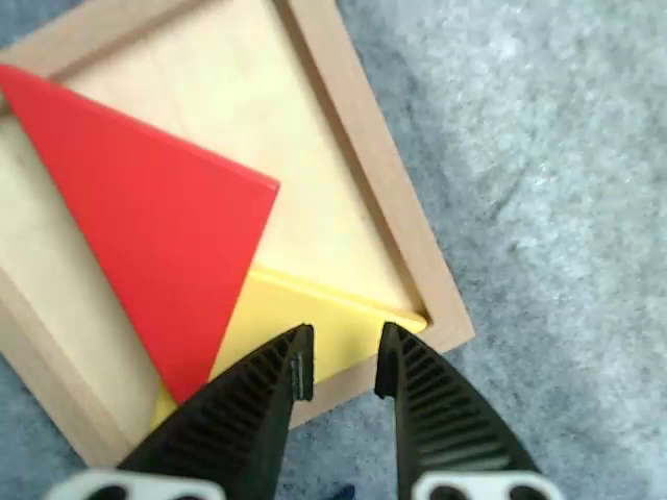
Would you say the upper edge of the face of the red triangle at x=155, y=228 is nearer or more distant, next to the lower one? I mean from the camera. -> Nearer.
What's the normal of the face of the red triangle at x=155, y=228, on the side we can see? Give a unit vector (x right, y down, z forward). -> (-0.01, 0.33, -0.94)
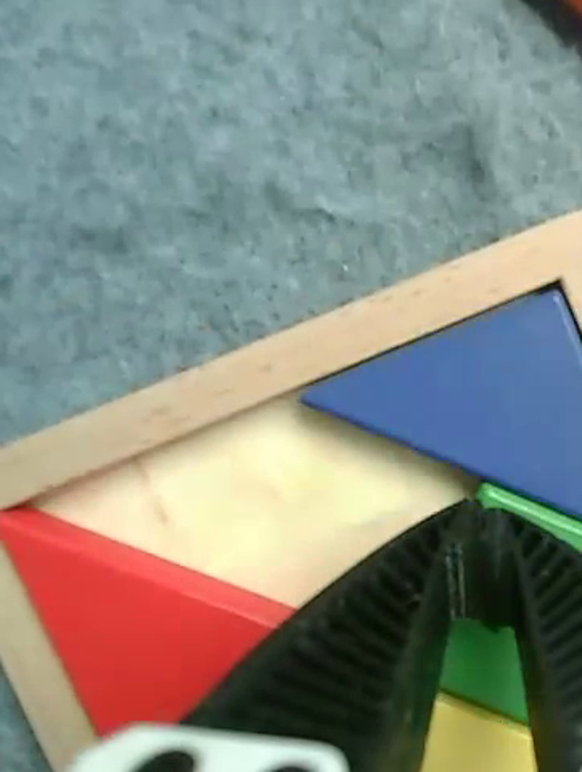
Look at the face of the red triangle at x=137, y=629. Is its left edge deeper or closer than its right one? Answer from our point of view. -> Deeper.
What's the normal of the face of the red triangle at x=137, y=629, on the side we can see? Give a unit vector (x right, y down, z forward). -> (-0.28, 0.06, -0.96)
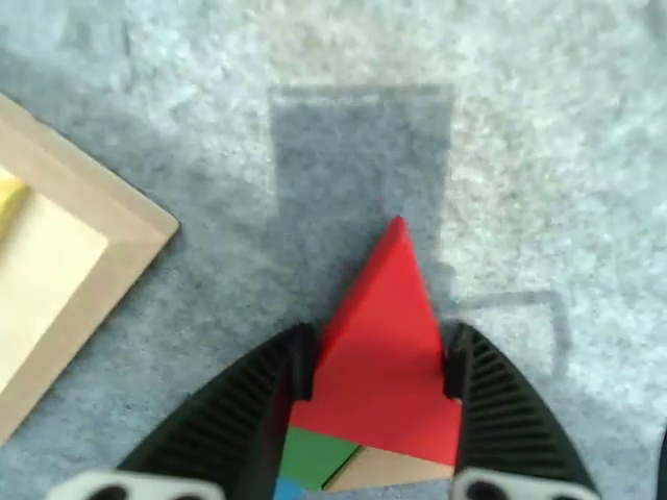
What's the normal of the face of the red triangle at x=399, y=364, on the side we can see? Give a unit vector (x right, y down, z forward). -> (0.03, 0.47, -0.88)
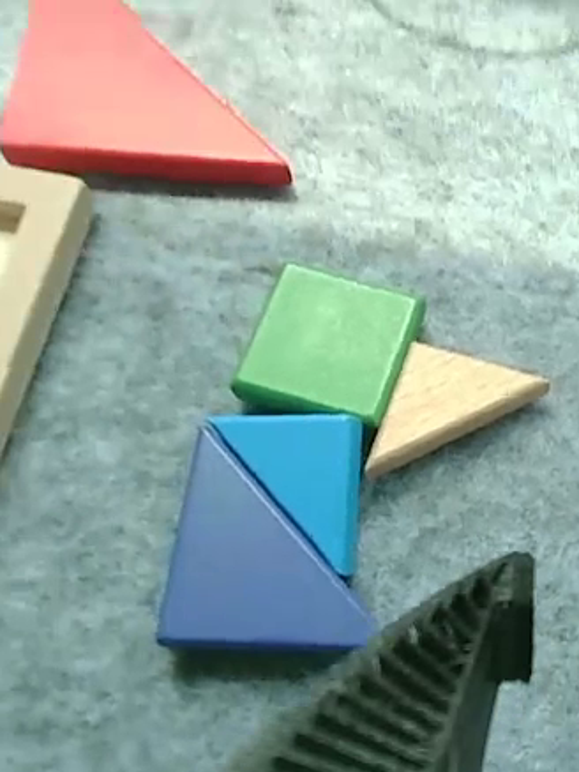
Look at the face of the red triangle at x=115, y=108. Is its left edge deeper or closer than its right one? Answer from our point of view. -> Deeper.
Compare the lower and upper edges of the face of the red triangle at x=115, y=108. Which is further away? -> Upper.
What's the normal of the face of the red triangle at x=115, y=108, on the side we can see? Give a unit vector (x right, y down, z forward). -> (-0.17, -0.38, -0.91)
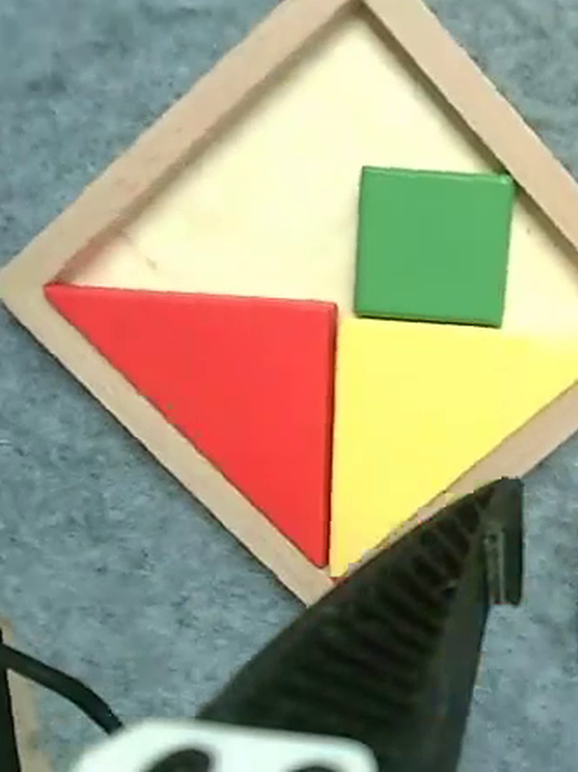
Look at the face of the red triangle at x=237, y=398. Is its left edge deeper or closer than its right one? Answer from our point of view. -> Deeper.
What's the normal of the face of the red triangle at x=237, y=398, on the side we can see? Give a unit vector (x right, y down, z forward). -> (-0.37, 0.21, -0.90)
